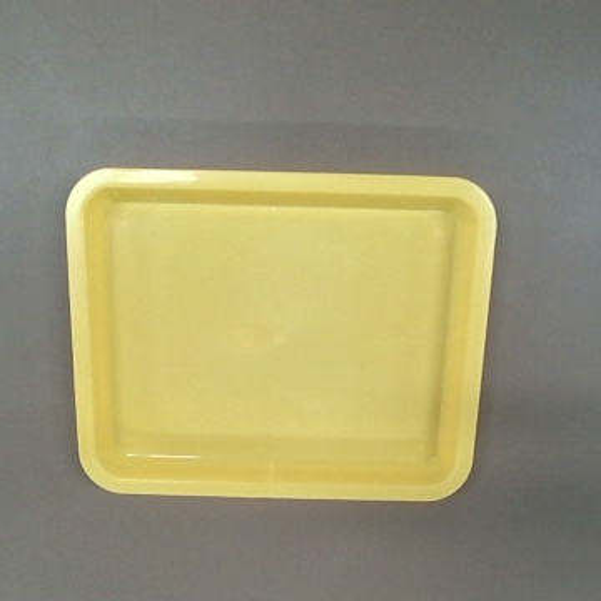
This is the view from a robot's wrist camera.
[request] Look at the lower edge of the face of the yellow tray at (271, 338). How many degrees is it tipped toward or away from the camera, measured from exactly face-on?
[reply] 9 deg away
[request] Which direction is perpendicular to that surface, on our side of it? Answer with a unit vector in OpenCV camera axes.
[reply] x=0.02, y=0.10, z=-1.00
